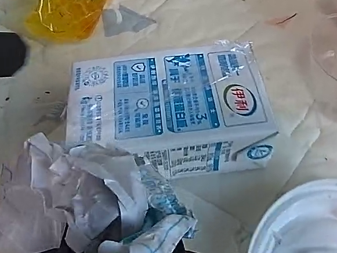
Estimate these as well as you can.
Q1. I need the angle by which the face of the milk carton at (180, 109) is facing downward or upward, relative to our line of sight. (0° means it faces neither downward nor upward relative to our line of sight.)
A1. up by 37 degrees

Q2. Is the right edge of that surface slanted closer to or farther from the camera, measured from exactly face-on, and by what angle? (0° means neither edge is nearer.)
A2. closer by 2 degrees

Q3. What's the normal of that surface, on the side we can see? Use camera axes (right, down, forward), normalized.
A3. [-0.06, -0.56, -0.82]

